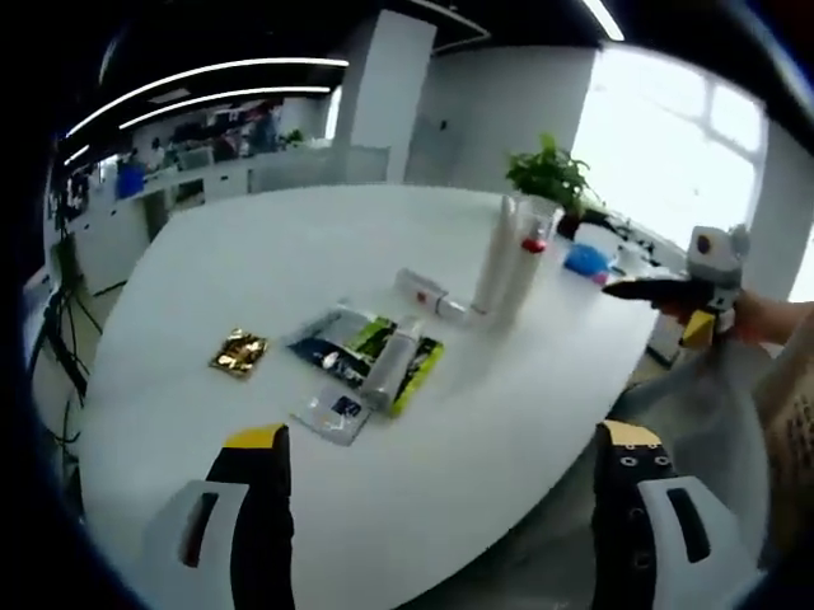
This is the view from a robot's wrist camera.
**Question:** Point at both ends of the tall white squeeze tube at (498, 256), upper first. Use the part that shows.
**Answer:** (513, 197) and (481, 314)

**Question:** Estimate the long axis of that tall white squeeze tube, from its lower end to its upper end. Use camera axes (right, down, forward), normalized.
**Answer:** (0.09, -0.82, -0.57)

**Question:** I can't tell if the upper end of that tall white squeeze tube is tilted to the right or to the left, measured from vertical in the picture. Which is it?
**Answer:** To the right

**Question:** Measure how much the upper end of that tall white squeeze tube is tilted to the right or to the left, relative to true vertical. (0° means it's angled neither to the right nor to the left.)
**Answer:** 2° to the left

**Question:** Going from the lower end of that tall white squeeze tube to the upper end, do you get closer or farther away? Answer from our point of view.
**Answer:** Closer

